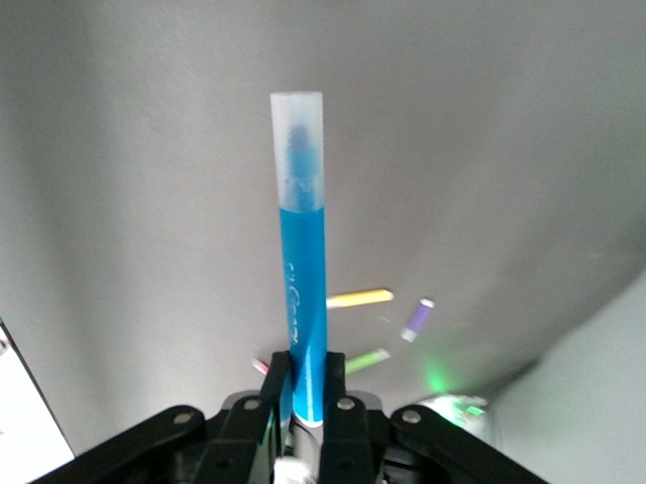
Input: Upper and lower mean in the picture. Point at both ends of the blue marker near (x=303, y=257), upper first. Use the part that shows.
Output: (x=296, y=92) and (x=311, y=426)
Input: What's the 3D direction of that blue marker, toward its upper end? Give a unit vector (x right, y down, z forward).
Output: x=-0.02, y=-0.89, z=-0.45
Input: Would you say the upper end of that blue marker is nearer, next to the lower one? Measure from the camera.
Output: yep
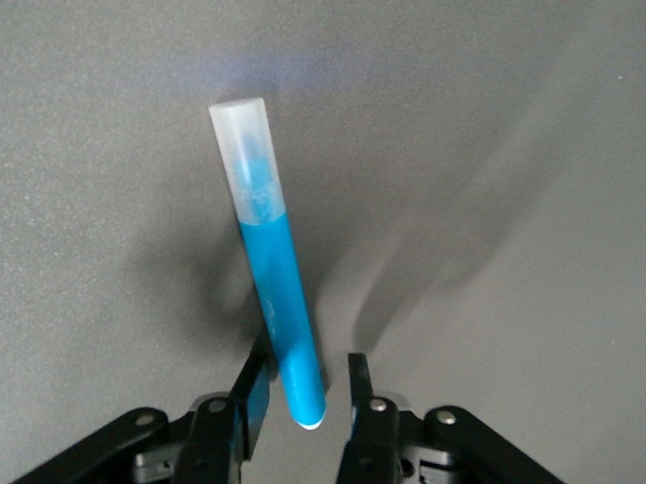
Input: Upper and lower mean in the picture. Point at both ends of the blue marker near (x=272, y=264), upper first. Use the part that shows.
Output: (x=232, y=102) and (x=314, y=428)
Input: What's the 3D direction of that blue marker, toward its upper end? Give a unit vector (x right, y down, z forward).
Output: x=-0.15, y=-0.88, z=-0.45
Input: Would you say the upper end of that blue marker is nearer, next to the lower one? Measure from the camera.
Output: yep
